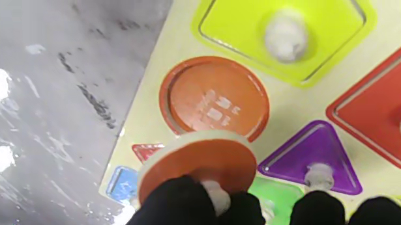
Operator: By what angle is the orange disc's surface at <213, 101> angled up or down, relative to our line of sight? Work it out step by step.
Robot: Normal (right, down, forward): x=-0.33, y=0.68, z=-0.66
Result: 43° down
